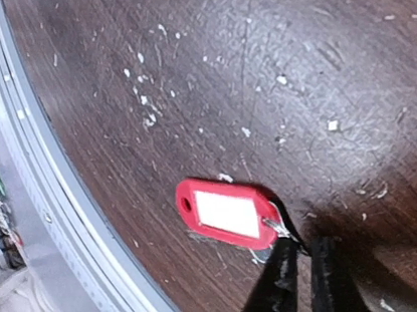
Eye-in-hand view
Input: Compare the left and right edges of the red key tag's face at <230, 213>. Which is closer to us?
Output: The right edge
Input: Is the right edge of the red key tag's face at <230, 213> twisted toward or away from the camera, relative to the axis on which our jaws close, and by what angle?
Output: Toward the camera by 30 degrees
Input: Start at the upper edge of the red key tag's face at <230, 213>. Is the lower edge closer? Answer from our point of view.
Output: No
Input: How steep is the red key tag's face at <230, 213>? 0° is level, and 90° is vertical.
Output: 2 degrees
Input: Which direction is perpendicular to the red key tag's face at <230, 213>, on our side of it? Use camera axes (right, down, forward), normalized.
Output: x=-0.71, y=0.31, z=-0.64
